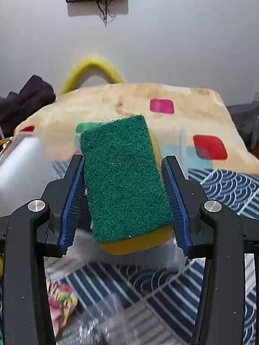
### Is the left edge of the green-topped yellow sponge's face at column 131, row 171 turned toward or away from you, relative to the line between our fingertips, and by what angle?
Away by 8 deg

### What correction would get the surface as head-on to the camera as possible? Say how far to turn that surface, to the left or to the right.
Turn it right by 6 deg

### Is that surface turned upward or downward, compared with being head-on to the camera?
Up

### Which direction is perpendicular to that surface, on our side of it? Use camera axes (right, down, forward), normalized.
(-0.10, -0.34, -0.93)

